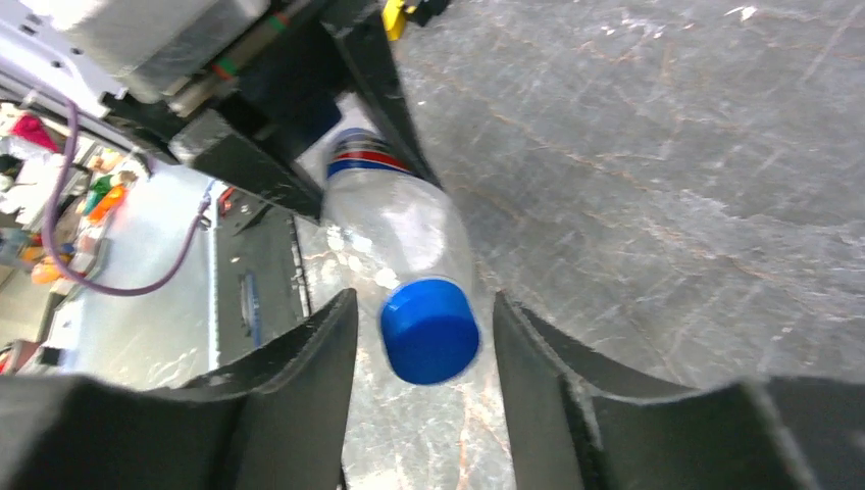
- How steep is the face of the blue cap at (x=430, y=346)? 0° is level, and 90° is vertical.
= 64 degrees.
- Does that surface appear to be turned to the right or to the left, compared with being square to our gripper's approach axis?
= Right.
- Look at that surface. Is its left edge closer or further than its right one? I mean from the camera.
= Closer.
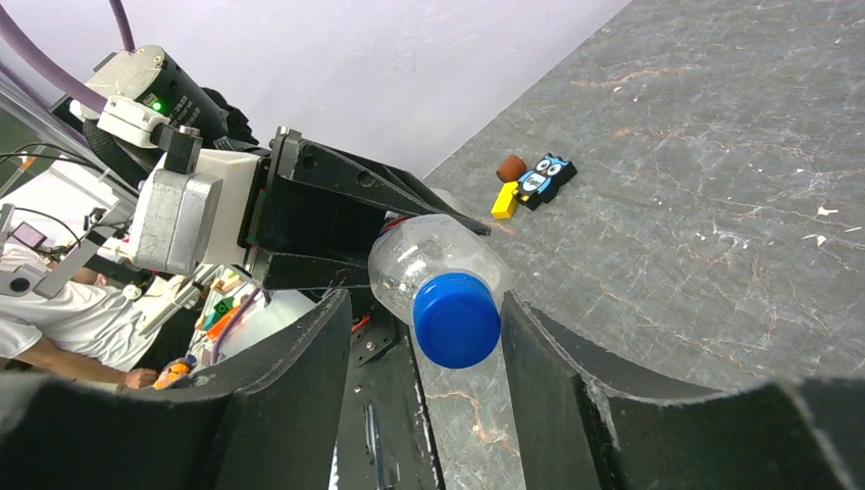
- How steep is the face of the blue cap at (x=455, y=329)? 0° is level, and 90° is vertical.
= 66 degrees.
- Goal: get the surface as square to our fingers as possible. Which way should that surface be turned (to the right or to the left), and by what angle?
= Turn it right by 4 degrees.
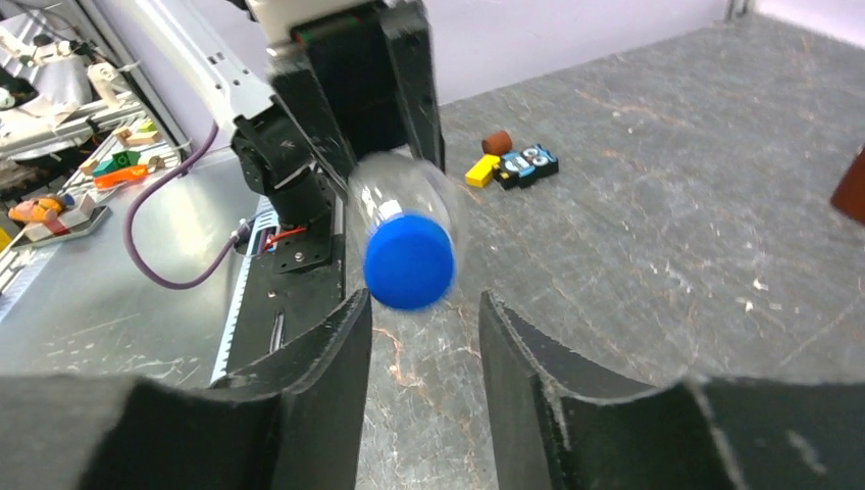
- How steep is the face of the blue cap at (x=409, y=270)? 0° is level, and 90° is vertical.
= 60 degrees.
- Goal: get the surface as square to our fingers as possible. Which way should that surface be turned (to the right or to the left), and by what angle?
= Turn it left by 7 degrees.
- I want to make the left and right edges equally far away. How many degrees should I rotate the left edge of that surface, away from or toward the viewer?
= Turn it away from the viewer by 2 degrees.
